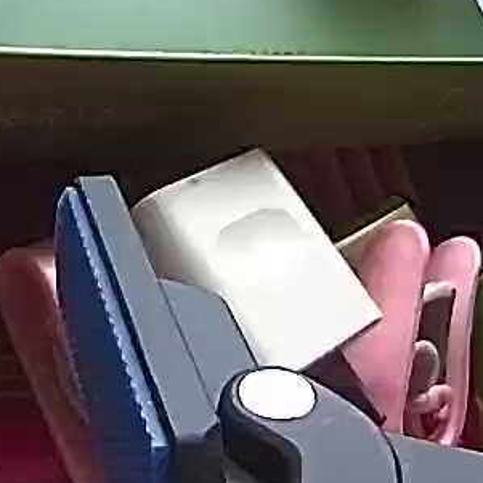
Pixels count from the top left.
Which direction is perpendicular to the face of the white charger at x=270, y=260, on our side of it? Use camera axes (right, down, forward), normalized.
(0.45, -0.50, -0.74)
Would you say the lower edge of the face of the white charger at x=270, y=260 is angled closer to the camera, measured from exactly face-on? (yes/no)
yes
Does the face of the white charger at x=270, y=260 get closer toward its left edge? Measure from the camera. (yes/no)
yes
